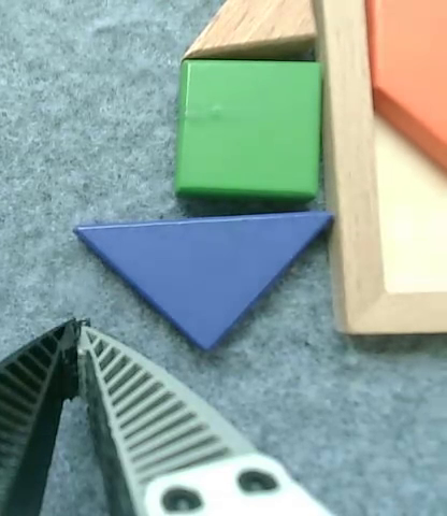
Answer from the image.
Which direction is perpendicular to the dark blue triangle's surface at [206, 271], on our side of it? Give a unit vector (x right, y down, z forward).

(0.15, -0.06, -0.99)

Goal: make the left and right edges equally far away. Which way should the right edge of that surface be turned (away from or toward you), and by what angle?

Turn it 7° toward me.

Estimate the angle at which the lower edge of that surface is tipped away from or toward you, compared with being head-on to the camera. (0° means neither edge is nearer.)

2° toward.

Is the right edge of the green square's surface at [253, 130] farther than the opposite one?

Yes.

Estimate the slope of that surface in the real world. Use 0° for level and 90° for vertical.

0°.

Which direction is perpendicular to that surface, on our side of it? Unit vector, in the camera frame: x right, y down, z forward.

(0.17, -0.05, -0.98)

